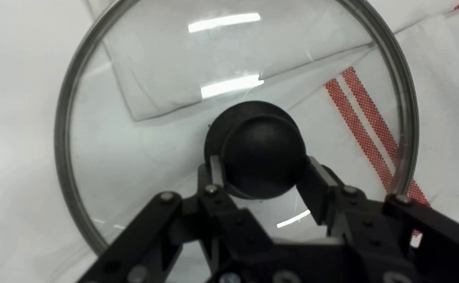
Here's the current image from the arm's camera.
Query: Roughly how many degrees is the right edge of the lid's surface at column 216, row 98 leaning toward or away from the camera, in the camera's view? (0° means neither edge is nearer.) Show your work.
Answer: Normal (right, down, forward): (0.15, 0.12, -0.98)
Result: Away by 6 degrees.
